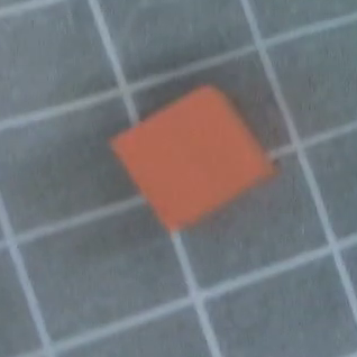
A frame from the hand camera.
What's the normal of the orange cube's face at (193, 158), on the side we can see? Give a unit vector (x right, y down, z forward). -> [-0.20, -0.03, -0.98]
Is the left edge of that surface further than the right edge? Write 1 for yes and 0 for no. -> 1
